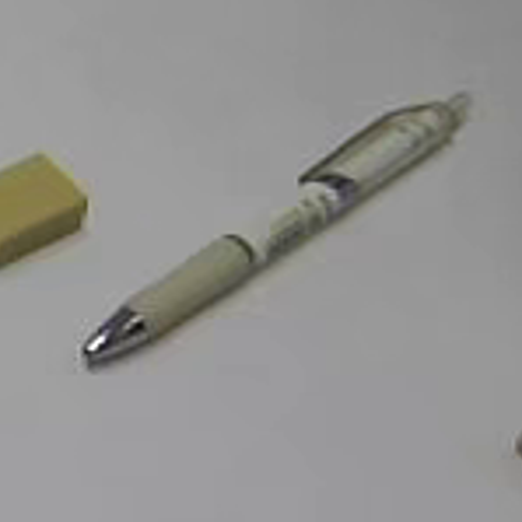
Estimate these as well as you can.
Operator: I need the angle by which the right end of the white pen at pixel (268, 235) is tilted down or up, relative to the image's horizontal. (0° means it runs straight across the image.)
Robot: 35° up
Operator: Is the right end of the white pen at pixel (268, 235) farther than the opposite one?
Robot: Yes
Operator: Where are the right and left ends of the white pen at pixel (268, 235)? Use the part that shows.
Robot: (464, 96) and (87, 364)
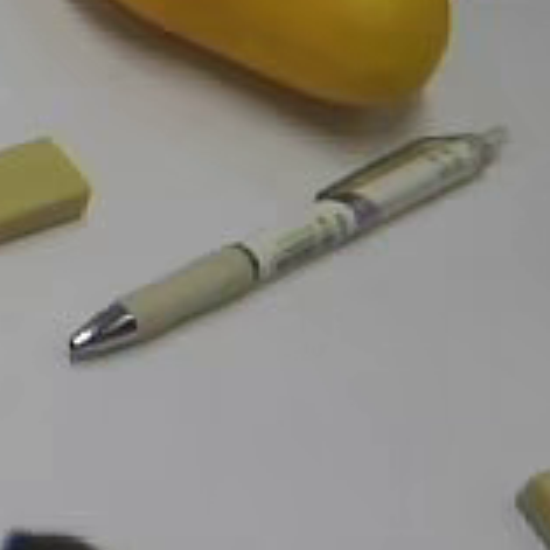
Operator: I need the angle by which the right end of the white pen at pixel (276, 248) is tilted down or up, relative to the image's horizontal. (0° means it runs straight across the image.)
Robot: 27° up
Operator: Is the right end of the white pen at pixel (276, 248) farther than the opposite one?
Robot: Yes
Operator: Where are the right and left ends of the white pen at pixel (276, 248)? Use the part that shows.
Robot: (502, 131) and (69, 355)
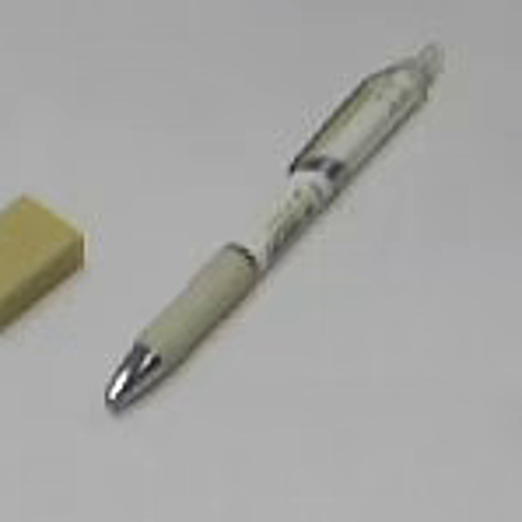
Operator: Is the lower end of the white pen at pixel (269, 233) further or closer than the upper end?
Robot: Closer
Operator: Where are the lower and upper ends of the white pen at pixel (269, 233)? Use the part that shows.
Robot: (112, 409) and (437, 44)
